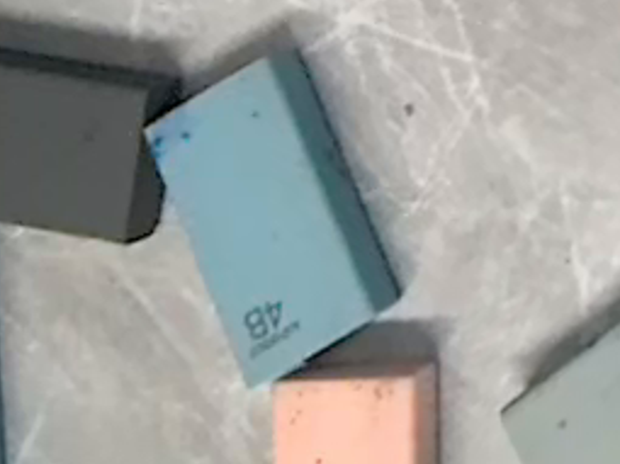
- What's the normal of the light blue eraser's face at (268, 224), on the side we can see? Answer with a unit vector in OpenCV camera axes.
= x=-0.49, y=0.18, z=-0.85
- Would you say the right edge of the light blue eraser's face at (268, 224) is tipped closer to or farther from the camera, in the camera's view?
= Closer
